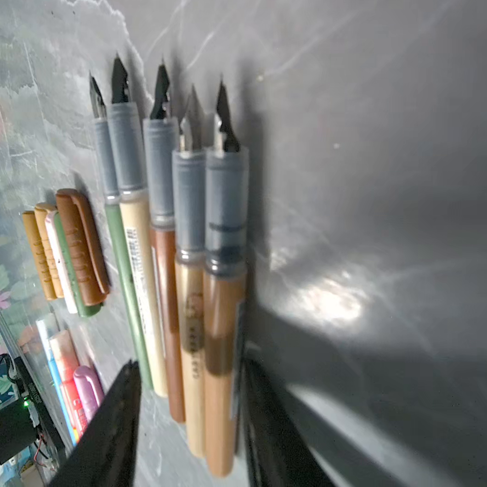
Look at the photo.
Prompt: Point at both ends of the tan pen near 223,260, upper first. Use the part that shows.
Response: 227,80 and 219,477

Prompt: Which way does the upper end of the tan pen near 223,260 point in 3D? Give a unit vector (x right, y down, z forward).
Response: x=0.05, y=-0.92, z=-0.40

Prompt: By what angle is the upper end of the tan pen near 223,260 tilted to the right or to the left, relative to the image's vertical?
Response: 1 degree right

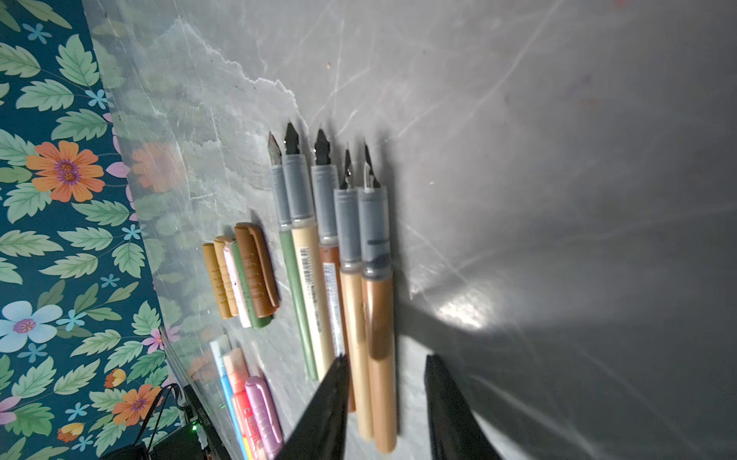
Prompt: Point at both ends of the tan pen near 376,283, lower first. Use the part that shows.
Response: 388,453 and 368,147

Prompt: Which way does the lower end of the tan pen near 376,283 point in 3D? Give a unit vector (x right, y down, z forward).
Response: x=0.07, y=0.98, z=0.19

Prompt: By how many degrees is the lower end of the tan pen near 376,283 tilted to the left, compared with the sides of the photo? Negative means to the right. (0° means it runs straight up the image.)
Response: -4

